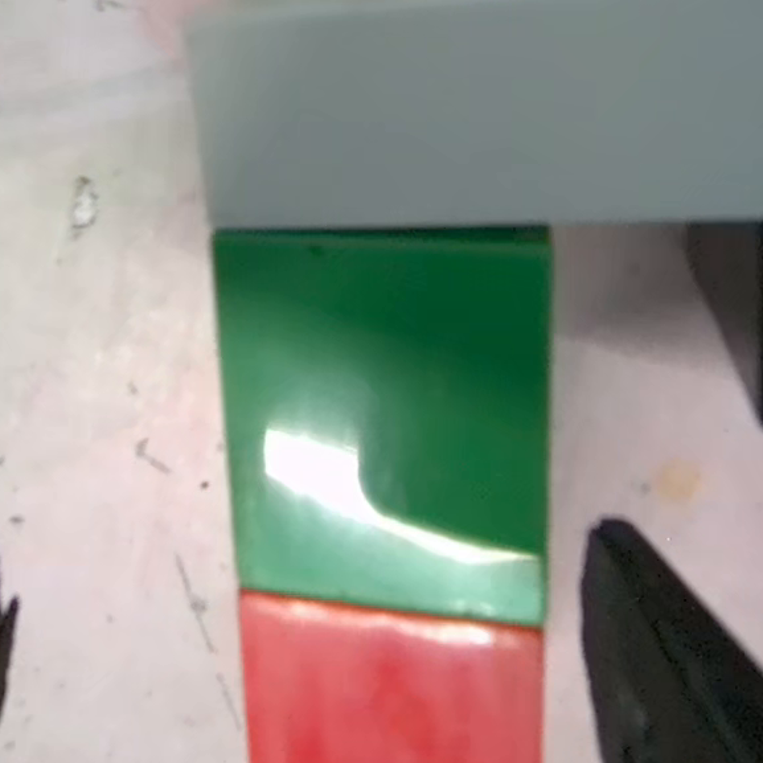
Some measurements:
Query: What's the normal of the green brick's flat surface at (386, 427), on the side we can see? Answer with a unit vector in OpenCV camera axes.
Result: (-0.07, 0.53, -0.85)
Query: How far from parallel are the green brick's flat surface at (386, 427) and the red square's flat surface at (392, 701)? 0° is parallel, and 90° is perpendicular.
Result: 1 degree
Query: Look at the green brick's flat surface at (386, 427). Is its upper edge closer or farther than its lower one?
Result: Closer
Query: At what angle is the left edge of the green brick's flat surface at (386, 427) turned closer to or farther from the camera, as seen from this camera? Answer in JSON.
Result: {"direction": "farther", "degrees": 5}
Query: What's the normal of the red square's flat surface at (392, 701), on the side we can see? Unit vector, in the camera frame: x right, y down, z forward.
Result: (-0.07, 0.54, -0.84)
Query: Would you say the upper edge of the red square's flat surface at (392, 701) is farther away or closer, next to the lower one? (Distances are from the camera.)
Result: Closer
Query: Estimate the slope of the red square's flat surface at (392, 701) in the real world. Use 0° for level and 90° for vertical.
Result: 2 degrees
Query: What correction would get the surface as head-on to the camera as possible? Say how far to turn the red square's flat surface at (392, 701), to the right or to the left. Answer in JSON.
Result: {"turn": "right", "degrees": 7}
